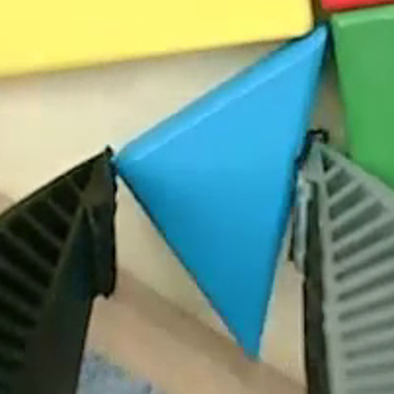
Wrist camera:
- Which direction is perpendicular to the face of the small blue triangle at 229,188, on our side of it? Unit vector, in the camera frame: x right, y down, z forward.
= [-0.09, 0.46, -0.88]
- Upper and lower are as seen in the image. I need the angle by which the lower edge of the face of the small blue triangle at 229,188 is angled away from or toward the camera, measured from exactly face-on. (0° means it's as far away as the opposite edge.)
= 27 degrees away
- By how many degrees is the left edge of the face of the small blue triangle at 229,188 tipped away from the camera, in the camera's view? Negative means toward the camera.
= 4
